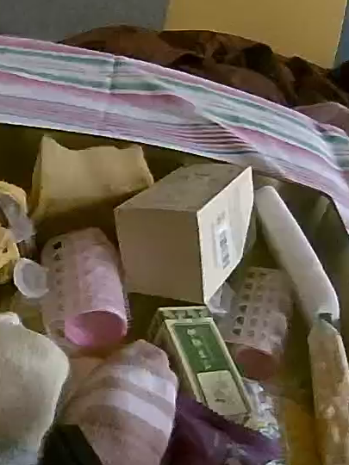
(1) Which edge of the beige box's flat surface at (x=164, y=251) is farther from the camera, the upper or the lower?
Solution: the lower edge
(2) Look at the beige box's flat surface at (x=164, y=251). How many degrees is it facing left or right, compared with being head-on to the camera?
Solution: left by 28°
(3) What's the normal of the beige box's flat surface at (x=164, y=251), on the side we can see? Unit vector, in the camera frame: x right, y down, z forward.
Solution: x=-0.42, y=0.31, z=-0.85
